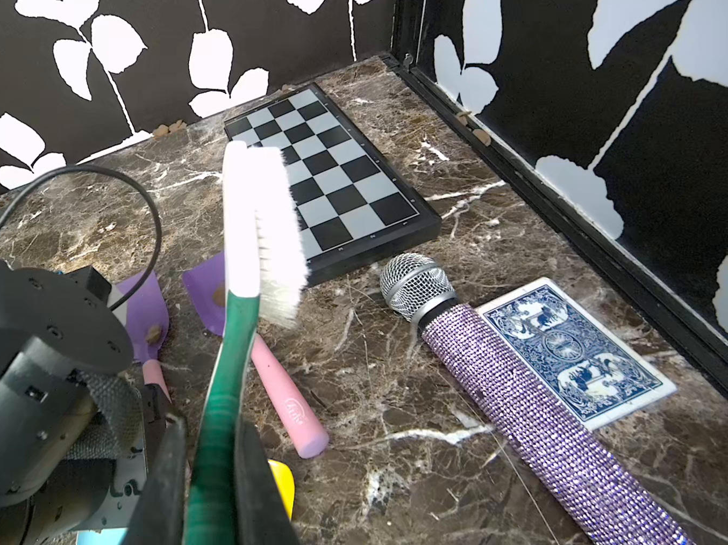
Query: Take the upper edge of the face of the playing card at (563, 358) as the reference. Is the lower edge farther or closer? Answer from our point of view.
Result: Closer
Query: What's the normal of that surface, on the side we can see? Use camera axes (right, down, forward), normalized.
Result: [0.01, -0.53, -0.85]
